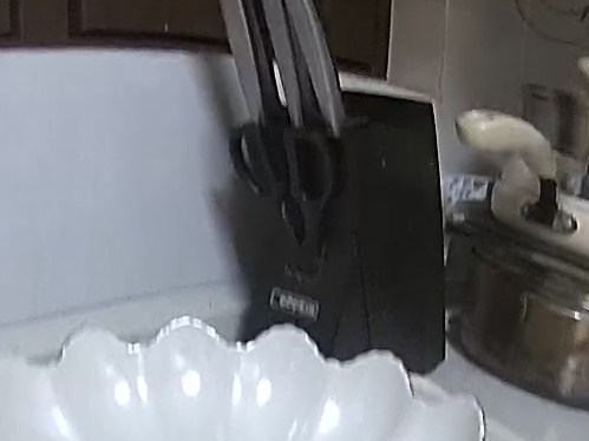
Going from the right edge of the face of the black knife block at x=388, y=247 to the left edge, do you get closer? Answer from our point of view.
yes

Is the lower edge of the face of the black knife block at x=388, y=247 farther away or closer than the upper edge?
farther away

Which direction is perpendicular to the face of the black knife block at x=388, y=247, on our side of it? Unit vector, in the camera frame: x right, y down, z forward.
(0.73, 0.18, -0.66)

